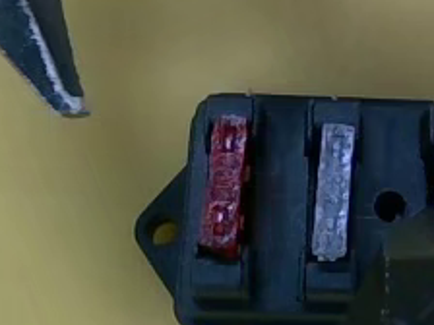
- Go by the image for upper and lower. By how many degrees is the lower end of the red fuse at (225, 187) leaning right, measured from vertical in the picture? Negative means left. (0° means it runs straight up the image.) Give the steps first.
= Ends: lower (217, 259); upper (233, 115)
Result: -6
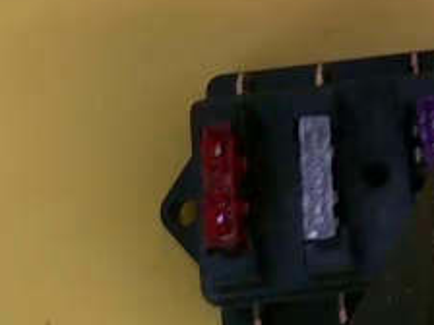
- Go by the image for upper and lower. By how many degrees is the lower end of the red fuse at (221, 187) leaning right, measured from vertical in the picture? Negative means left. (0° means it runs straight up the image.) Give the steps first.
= Ends: lower (226, 252); upper (218, 124)
Result: 4
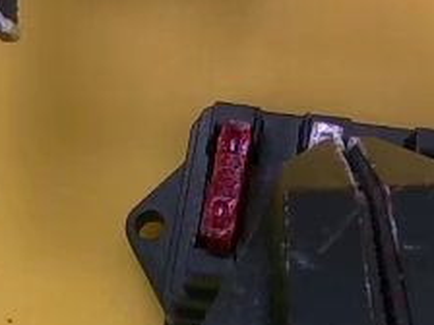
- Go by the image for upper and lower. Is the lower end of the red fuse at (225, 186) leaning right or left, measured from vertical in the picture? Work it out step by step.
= Ends: lower (212, 253); upper (238, 121)
Result: left
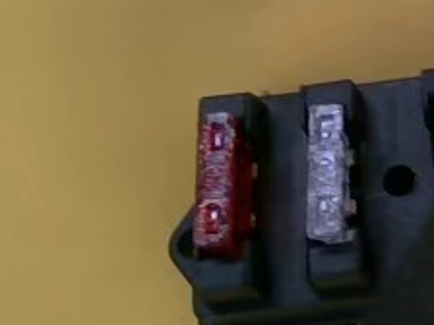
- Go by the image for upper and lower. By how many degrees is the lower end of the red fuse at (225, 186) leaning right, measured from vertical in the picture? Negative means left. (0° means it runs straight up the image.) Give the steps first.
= Ends: lower (223, 260); upper (226, 113)
Result: -1
